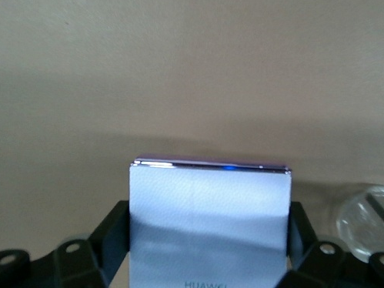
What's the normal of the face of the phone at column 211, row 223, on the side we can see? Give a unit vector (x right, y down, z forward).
[-0.14, 0.18, -0.97]
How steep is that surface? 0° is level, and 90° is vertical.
4°
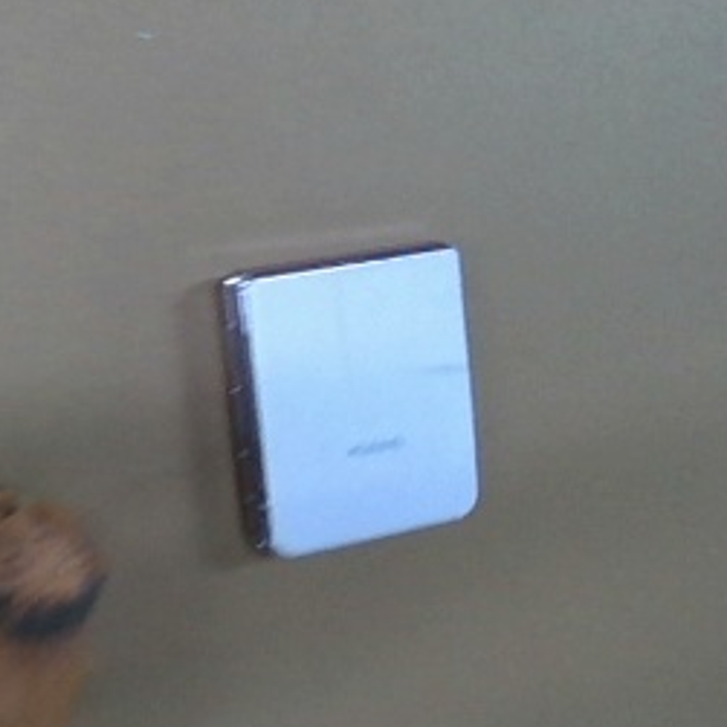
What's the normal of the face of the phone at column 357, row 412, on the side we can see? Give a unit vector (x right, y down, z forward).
[0.50, 0.10, -0.86]
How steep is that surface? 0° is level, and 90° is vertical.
3°
